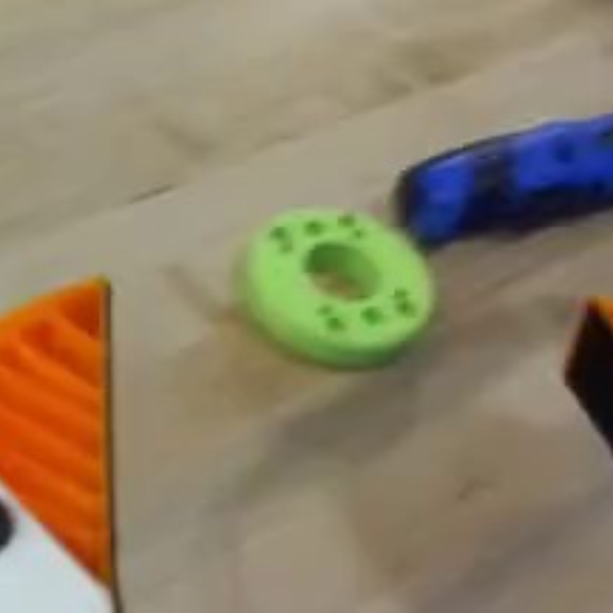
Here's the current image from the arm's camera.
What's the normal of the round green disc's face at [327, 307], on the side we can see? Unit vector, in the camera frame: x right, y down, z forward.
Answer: [0.26, -0.62, -0.74]
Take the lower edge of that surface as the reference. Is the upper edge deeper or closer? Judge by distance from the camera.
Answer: deeper
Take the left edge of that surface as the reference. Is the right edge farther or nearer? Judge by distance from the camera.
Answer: farther
